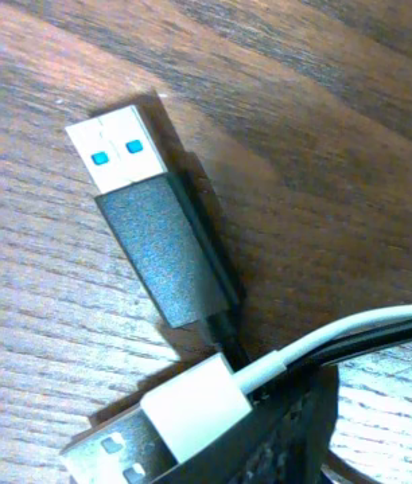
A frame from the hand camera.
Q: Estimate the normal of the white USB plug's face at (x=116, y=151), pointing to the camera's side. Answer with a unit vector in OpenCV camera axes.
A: x=-0.39, y=0.14, z=-0.91
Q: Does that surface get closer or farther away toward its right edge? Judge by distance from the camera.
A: closer
